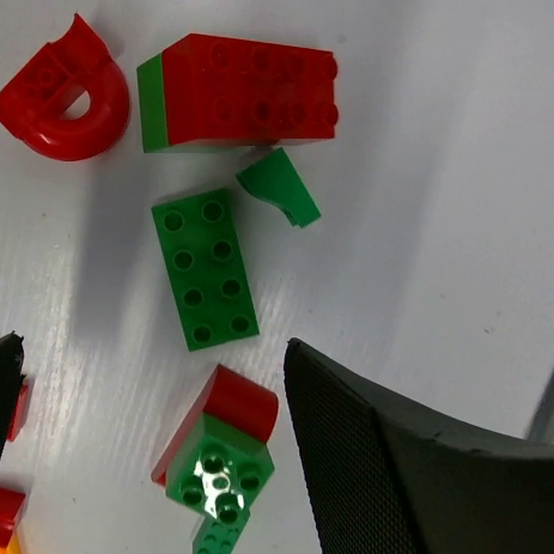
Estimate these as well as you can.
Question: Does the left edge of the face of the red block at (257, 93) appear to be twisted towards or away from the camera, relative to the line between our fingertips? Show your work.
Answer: Normal (right, down, forward): [0.62, 0.15, -0.77]
Line between the fingertips: [0.98, 0.01, 0.22]
Result: Towards the camera.

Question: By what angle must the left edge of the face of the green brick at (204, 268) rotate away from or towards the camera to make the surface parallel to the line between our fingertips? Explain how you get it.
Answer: Normal (right, down, forward): [0.20, 0.11, -0.97]
Line between the fingertips: [0.98, 0.01, 0.22]
Result: Turn it towards the camera by 1°.

